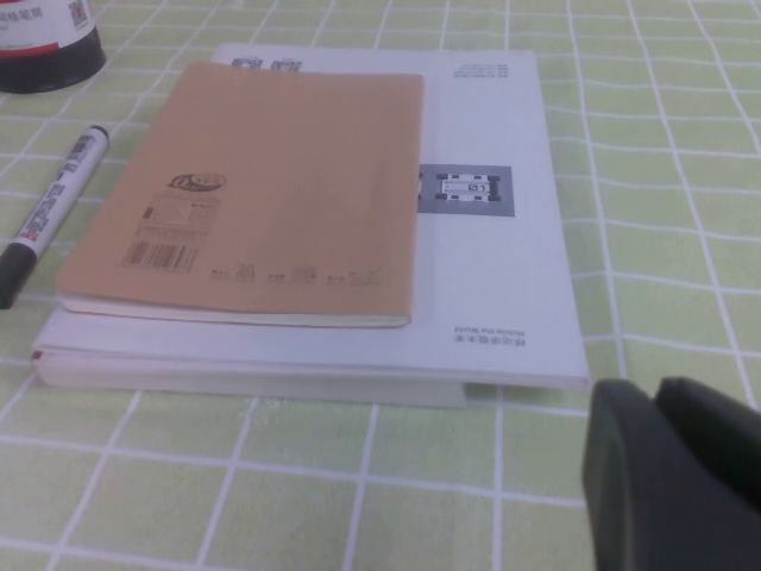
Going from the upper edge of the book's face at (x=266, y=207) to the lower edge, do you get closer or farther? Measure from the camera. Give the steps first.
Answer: Normal (right, down, forward): x=0.02, y=-0.74, z=-0.67
Result: Closer
